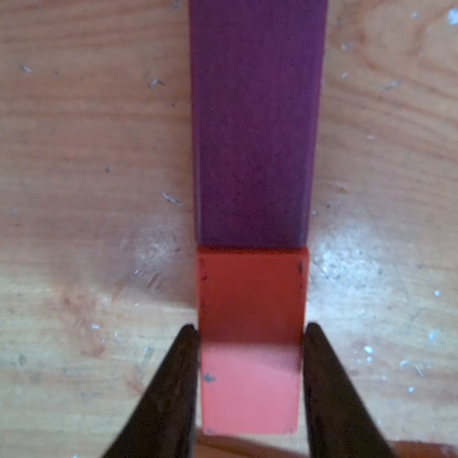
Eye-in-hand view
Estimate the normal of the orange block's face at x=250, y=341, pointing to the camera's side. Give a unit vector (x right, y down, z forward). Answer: [-0.03, 0.47, -0.88]
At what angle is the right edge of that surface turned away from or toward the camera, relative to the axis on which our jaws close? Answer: away from the camera by 1°
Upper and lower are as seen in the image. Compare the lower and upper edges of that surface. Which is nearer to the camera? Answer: the upper edge
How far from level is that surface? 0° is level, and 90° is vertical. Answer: 2°
